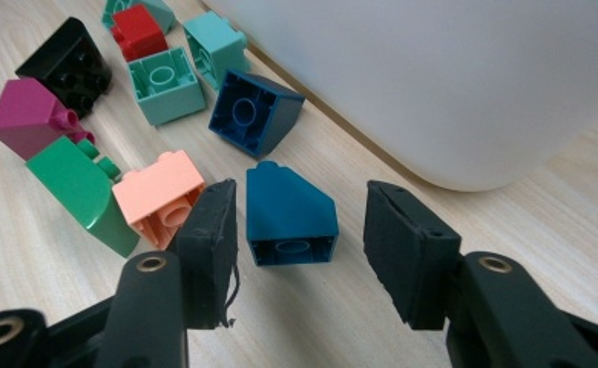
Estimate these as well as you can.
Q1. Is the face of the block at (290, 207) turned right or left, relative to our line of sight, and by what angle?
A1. Left by 2 degrees.

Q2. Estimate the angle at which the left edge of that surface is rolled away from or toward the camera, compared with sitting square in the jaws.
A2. Away from the camera by 6 degrees.

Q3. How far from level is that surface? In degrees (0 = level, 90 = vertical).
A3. 7 degrees.

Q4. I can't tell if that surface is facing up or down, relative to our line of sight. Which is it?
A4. Up.

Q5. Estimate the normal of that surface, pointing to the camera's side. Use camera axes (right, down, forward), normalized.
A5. [-0.02, -0.40, -0.92]

